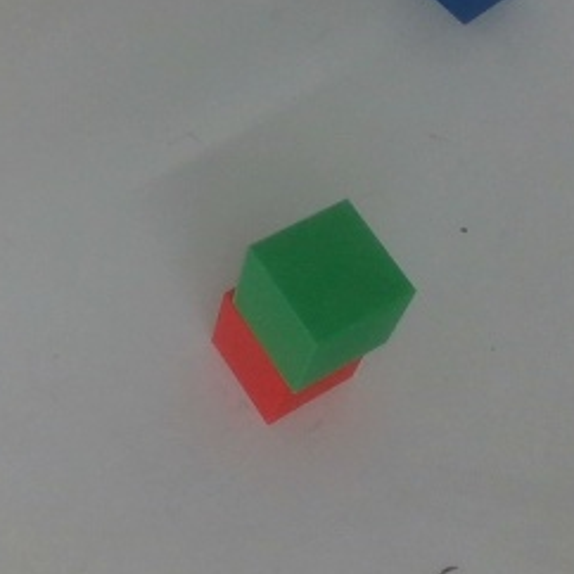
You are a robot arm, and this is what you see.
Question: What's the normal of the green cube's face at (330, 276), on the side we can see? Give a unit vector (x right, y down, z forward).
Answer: (0.13, -0.41, -0.90)

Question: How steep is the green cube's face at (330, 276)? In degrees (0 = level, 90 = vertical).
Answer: 5 degrees

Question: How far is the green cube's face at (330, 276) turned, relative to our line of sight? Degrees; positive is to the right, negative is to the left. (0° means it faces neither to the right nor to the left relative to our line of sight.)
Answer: 10

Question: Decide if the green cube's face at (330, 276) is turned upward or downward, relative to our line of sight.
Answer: Upward

